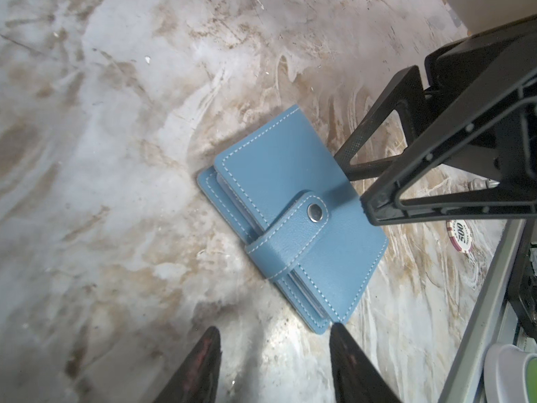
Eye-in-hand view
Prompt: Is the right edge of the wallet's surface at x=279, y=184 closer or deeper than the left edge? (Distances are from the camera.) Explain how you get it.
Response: Normal (right, down, forward): [0.44, -0.28, -0.85]
Result: deeper

